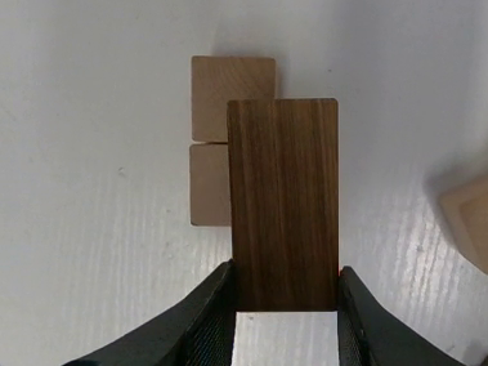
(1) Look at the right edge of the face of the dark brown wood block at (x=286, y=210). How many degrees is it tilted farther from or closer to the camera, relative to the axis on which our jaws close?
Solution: farther by 3°
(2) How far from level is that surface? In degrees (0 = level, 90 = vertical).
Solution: 3°
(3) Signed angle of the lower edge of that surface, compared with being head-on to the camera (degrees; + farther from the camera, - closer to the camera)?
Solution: 7
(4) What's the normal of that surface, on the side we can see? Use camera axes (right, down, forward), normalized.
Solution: (-0.09, 0.07, -0.99)
